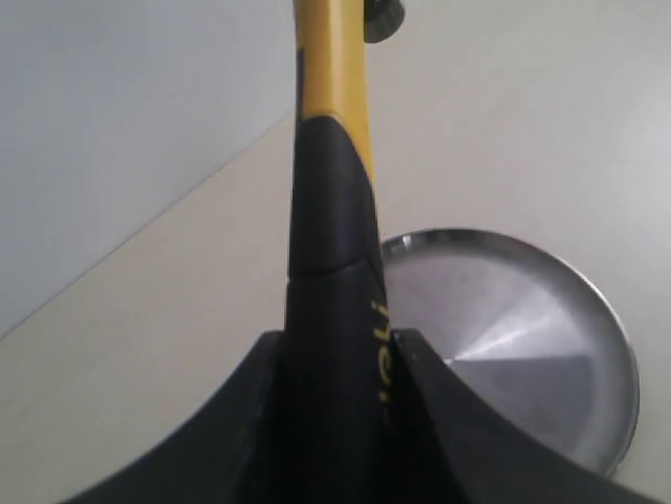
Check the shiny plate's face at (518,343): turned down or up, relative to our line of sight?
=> Up.
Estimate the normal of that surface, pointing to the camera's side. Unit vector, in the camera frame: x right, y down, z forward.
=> (-0.22, -0.58, -0.78)
